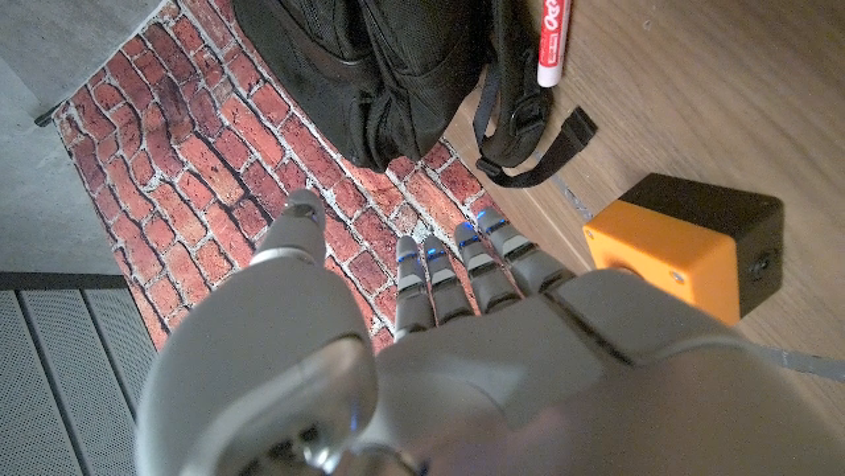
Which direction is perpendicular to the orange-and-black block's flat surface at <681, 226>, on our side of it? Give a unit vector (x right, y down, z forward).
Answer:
[-0.52, -0.72, -0.47]
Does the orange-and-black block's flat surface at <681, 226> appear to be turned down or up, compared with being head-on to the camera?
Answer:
Up.
